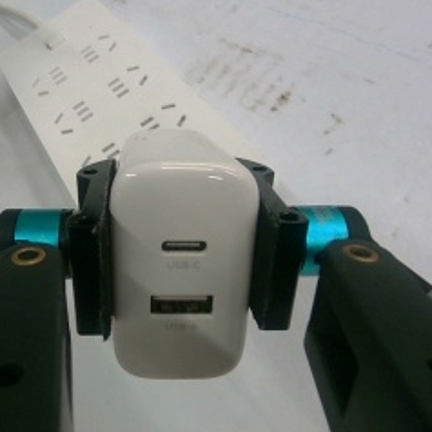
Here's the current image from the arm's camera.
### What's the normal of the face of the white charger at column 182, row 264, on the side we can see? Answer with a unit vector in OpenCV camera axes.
[0.13, 0.27, -0.96]

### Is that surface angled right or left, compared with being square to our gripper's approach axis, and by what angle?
3° left.

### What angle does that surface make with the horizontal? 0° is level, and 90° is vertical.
45°.

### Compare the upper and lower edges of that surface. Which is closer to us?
The upper edge.

